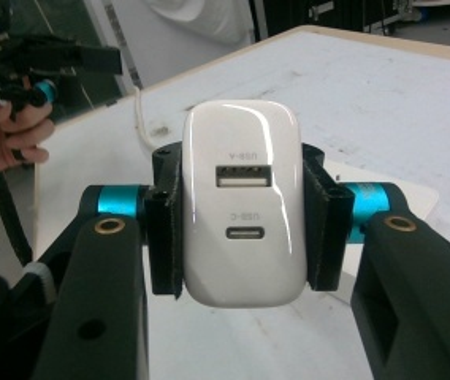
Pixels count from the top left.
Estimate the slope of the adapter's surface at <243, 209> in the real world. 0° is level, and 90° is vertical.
49 degrees.
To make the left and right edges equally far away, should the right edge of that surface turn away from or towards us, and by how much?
Turn it towards us by 4 degrees.
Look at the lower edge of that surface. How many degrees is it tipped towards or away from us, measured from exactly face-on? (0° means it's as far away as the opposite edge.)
Towards by 2 degrees.
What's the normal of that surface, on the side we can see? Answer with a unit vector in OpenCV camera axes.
[0.01, -0.09, -1.00]
